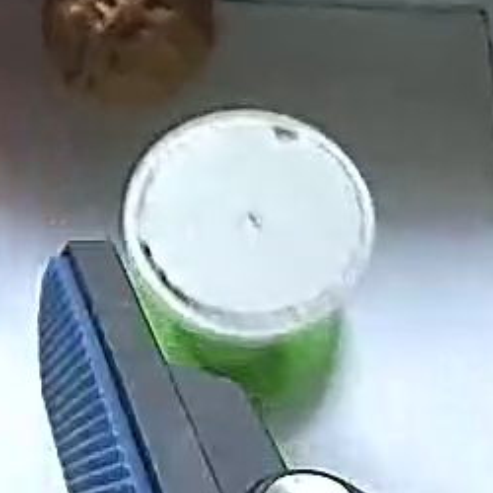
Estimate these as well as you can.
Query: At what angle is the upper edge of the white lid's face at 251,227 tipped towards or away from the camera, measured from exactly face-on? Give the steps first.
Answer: Normal (right, down, forward): [0.09, -0.45, -0.89]
Result: away from the camera by 28°
